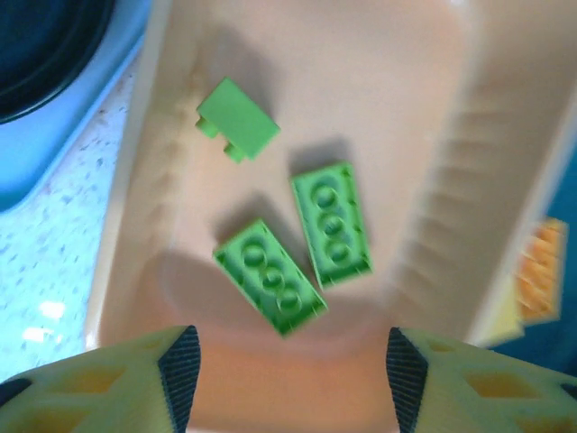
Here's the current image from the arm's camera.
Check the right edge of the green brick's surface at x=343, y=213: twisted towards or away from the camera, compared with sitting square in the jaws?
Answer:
Away.
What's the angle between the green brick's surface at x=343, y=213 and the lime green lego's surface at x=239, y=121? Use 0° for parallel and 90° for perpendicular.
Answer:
2°.
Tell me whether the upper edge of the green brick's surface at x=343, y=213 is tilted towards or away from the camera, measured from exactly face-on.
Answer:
Towards.
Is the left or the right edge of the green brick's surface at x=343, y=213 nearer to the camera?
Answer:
Left.
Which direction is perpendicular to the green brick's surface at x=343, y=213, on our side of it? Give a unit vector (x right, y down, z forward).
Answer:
[0.16, 0.22, -0.96]
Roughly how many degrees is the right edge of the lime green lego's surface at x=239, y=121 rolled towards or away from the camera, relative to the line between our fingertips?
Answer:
Away by 9°.
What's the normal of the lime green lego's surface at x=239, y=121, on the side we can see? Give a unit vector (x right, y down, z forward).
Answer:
[0.13, 0.25, -0.96]
